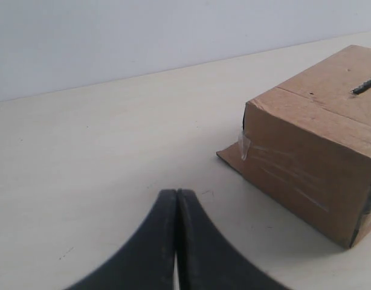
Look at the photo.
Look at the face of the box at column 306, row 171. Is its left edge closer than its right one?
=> No.
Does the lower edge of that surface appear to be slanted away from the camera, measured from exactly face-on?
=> Yes.
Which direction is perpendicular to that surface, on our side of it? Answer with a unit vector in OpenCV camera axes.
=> x=-0.79, y=0.40, z=-0.46
